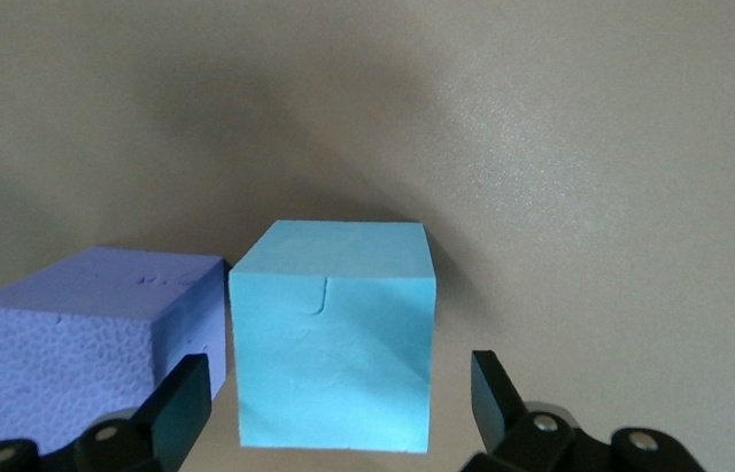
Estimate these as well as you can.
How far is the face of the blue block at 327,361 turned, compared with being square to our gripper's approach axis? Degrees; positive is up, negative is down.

-3

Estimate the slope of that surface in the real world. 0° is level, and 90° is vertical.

3°

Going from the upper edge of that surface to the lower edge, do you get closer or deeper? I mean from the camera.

Deeper

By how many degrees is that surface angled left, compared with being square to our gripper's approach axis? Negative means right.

3

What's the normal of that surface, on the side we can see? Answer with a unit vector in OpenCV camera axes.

(-0.04, 0.25, -0.97)

